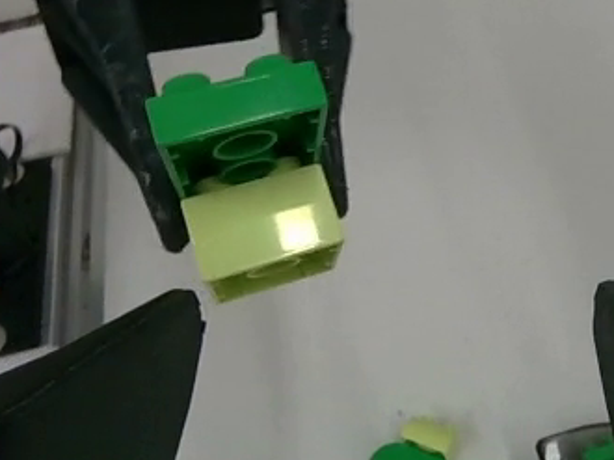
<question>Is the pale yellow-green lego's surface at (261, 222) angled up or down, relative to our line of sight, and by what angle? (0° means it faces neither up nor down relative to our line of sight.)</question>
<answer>Up by 3 deg</answer>
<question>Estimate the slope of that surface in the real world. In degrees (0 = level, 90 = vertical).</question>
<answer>34 deg</answer>
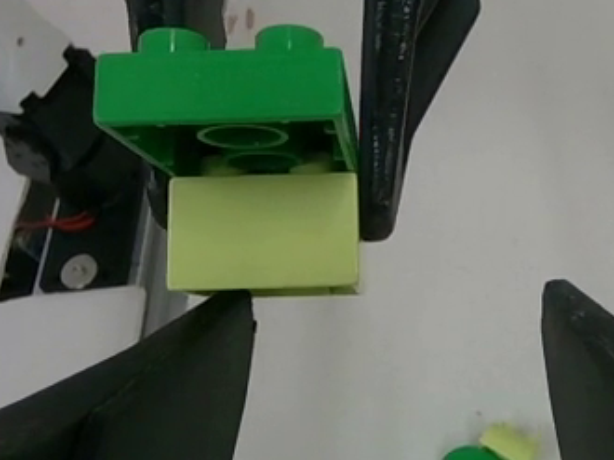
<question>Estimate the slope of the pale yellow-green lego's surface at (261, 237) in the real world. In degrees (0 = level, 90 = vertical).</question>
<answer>31 deg</answer>
